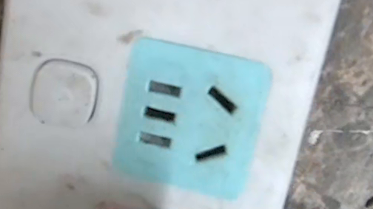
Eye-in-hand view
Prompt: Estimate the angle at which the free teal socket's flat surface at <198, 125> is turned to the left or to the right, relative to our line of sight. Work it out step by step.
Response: Normal (right, down, forward): x=0.00, y=0.29, z=-0.96
Result: 1 degree right

